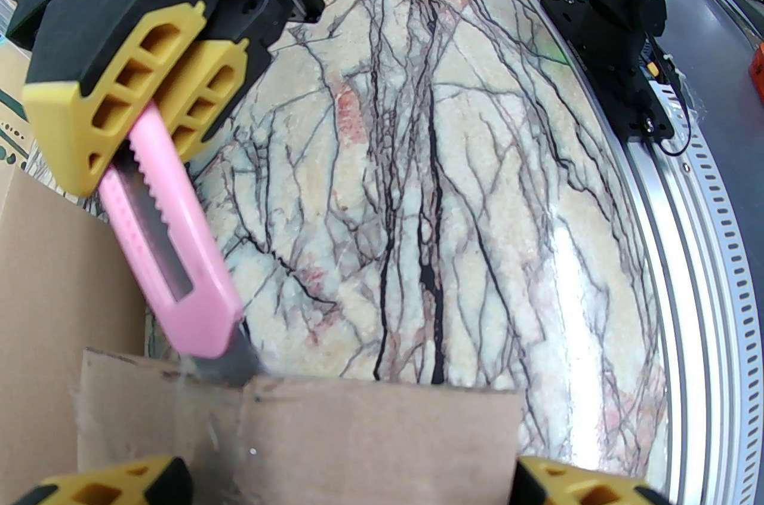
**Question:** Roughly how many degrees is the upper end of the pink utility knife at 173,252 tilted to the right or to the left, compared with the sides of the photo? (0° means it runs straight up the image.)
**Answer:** 22° to the left

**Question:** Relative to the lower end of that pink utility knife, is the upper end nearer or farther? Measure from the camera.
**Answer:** farther

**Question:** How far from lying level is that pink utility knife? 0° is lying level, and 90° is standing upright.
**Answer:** 15°

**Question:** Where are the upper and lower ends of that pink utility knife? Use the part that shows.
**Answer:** 126,113 and 236,388

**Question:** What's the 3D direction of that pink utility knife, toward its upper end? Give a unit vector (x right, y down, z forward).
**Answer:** (-0.46, -0.88, 0.08)

